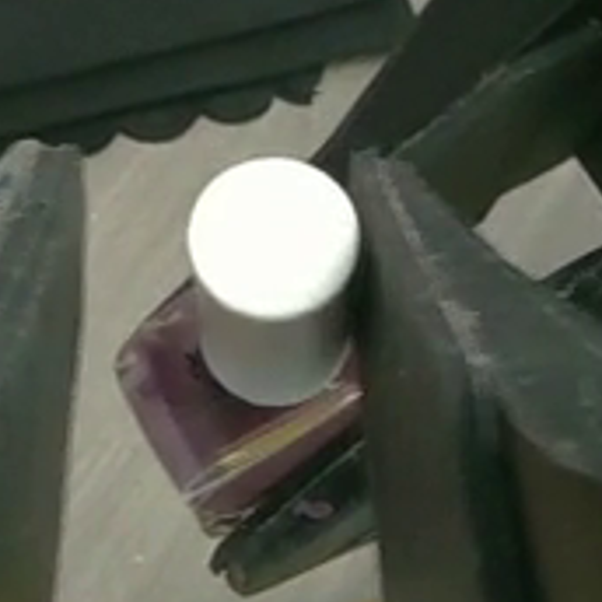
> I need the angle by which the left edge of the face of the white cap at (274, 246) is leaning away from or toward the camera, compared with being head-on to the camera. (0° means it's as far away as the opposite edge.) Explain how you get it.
Normal (right, down, forward): (0.11, -0.30, -0.95)
Result: 6° toward.
